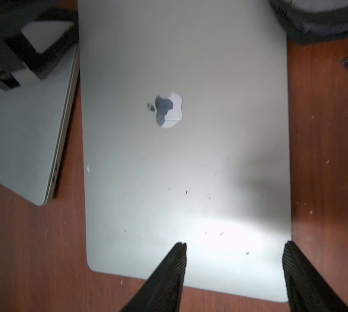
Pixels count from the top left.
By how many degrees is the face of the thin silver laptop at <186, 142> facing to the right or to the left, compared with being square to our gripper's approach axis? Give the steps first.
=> Normal (right, down, forward): (-0.58, 0.04, -0.81)
Fingers: (0.32, -0.45, 0.83)
Result: 16° left
